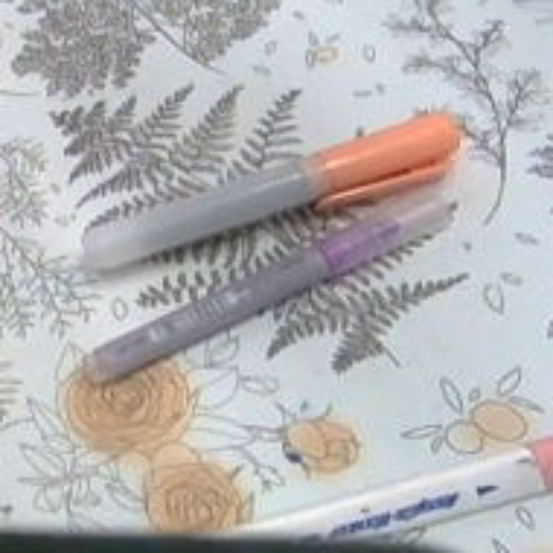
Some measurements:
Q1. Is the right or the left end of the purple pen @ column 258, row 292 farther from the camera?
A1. The right end.

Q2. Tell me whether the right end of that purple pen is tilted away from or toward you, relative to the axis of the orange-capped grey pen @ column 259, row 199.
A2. Away from me.

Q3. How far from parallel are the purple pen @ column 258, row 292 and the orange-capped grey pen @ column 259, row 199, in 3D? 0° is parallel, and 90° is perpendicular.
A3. 14°.

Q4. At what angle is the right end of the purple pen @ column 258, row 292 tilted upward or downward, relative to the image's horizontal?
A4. Upward by 26°.

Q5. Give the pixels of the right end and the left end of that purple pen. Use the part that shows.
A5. column 448, row 199 and column 87, row 374

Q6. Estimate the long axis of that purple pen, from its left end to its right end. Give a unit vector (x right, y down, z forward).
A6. [0.85, -0.47, 0.24]

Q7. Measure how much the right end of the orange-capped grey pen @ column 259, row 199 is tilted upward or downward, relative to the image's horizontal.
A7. Upward by 17°.

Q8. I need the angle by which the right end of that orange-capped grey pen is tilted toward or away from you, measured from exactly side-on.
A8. Away from me by 6°.

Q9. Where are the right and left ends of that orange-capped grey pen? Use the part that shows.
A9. column 461, row 137 and column 82, row 254

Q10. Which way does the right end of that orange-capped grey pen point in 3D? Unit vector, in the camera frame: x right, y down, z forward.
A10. [0.94, -0.32, 0.09]

